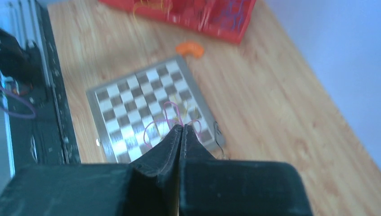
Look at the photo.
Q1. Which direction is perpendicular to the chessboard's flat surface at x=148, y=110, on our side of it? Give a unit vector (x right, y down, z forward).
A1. (0.01, -0.31, -0.95)

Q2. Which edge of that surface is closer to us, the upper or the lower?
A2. lower

